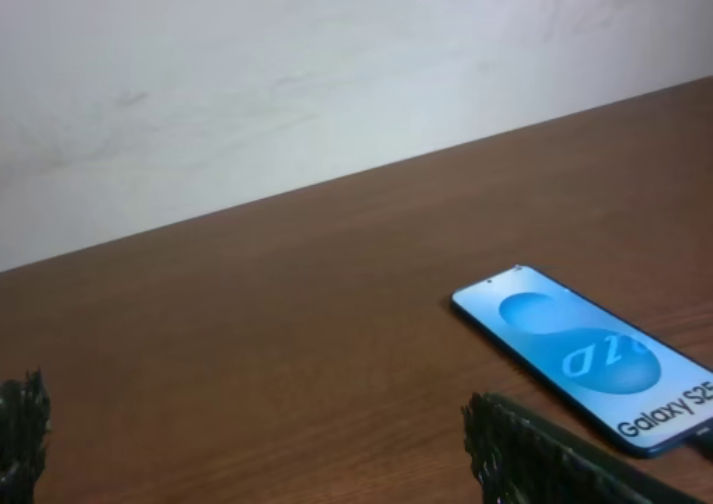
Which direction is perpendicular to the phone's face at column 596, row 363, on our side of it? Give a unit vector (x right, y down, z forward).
[-0.15, -0.84, -0.53]

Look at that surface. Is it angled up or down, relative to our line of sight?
Up

